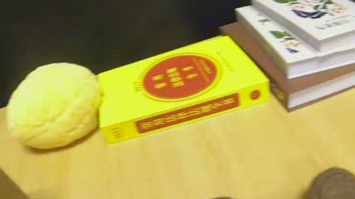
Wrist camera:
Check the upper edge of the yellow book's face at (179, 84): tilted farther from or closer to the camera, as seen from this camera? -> farther
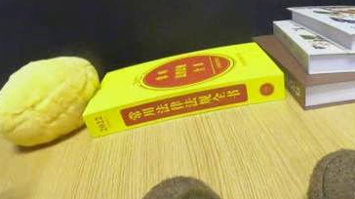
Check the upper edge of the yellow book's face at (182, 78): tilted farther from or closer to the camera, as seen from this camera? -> farther
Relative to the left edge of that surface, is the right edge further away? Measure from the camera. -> no
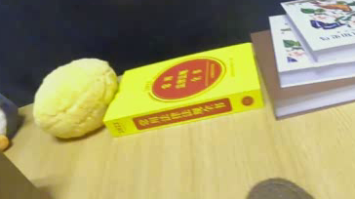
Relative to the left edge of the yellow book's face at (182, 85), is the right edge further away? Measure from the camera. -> no
